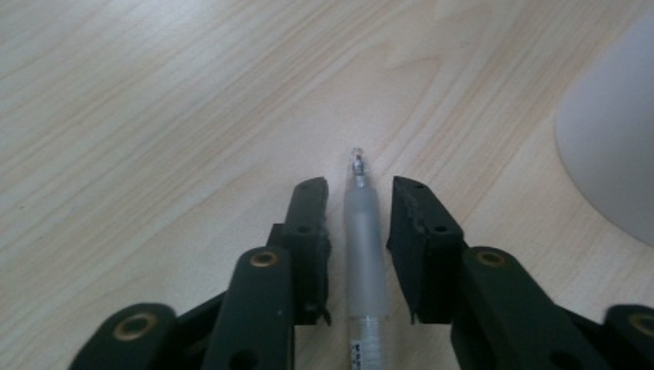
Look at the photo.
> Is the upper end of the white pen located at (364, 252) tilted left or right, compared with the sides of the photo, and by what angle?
3° left
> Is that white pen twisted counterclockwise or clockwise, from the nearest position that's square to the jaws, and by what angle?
1° counterclockwise
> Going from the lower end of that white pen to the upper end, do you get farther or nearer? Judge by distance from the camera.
Farther
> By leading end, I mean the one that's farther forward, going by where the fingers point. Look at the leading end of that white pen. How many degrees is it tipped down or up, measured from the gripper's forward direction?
48° up
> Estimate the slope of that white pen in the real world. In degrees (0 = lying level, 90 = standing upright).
3°
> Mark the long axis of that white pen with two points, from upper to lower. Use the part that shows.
(358, 148) and (370, 369)
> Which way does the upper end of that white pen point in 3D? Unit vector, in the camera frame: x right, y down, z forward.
(-0.01, -0.91, 0.41)
